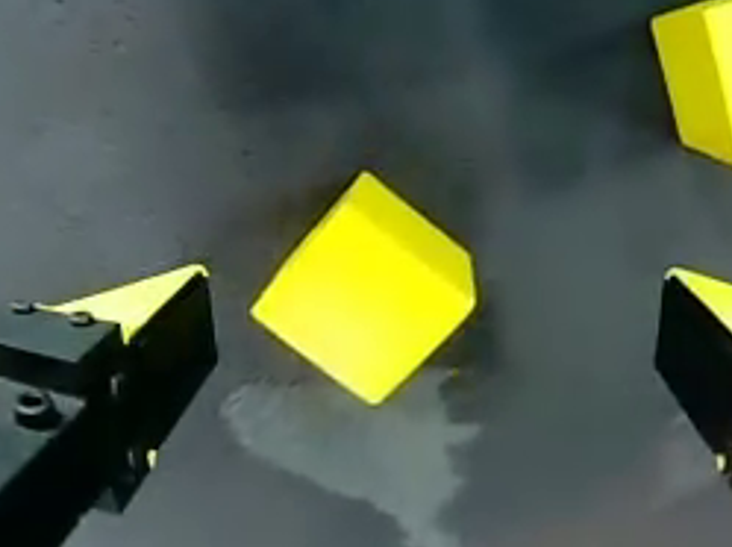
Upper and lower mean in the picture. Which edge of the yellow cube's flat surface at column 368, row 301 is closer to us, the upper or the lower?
The upper edge
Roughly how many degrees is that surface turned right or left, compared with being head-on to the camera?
6° left
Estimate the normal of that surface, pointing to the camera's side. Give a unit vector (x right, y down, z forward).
[-0.11, 0.33, -0.94]
